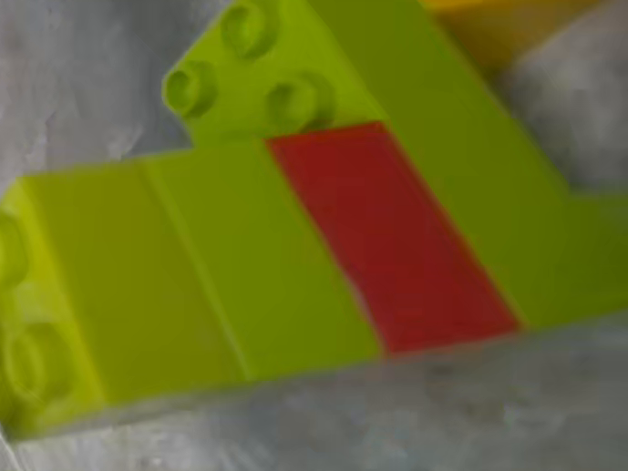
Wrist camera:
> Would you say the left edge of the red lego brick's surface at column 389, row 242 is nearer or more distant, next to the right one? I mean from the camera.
nearer
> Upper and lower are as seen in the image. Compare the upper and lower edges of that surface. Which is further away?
upper
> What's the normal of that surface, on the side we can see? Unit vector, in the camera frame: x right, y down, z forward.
x=0.63, y=-0.41, z=-0.66
